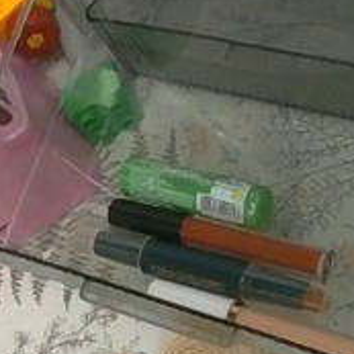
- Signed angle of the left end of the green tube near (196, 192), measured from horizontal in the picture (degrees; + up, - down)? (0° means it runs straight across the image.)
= 13
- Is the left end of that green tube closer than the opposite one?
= nope
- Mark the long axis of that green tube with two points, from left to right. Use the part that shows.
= (118, 174) and (273, 211)
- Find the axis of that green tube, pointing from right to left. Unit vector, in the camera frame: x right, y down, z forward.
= [-0.85, -0.19, 0.49]
